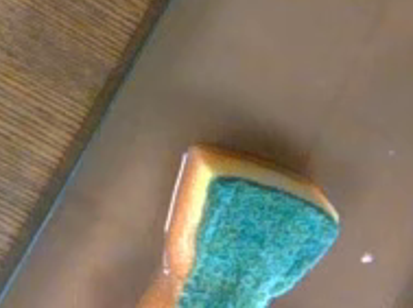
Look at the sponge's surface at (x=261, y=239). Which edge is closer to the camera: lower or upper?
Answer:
The upper edge
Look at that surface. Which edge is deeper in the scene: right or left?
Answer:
The right edge
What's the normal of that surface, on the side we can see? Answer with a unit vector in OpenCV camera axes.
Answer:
[0.23, 0.35, -0.91]
